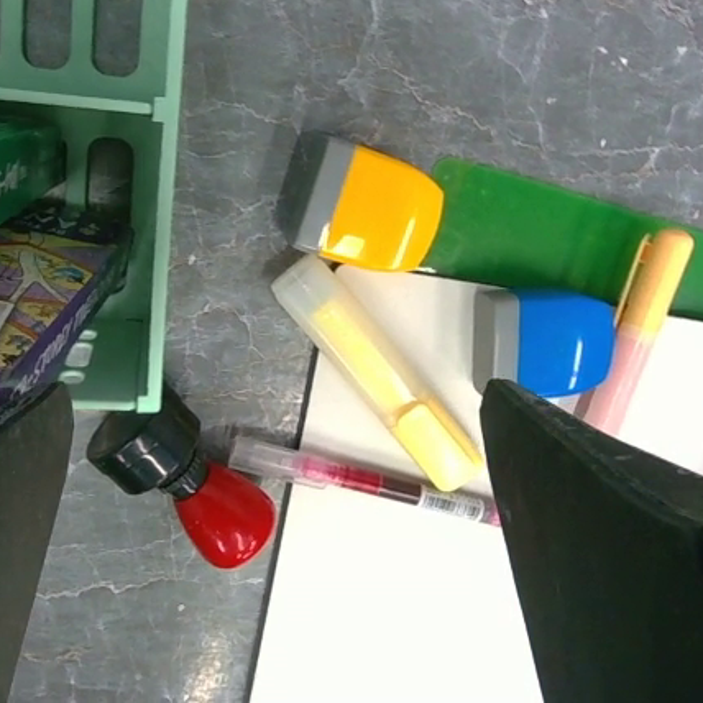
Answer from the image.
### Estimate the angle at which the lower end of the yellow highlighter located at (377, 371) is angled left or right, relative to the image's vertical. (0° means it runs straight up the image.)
38 degrees right

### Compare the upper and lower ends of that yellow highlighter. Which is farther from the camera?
the lower end

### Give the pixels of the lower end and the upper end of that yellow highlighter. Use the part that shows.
(465, 484) and (293, 264)

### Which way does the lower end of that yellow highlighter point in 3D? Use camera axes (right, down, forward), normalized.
(0.59, 0.75, 0.28)

